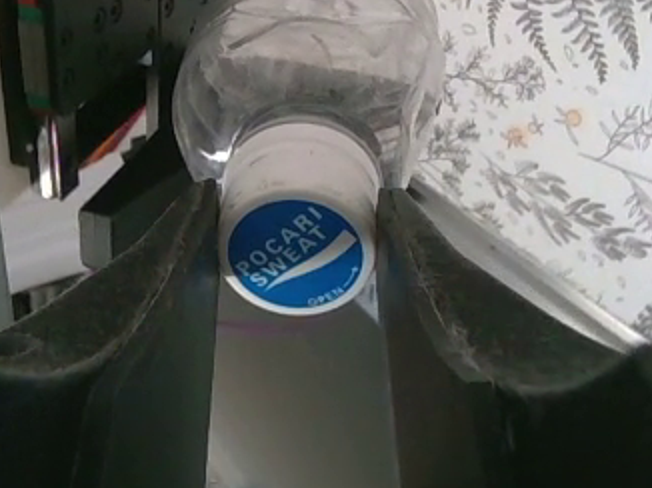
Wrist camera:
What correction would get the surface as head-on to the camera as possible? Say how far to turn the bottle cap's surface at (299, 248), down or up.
turn it up by 31 degrees
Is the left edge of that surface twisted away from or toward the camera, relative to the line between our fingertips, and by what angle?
0 degrees
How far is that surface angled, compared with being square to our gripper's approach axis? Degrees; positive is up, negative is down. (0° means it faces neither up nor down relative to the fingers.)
30
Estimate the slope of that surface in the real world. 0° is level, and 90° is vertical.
56 degrees
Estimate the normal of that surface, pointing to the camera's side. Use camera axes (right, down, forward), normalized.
(0.02, 0.51, -0.86)
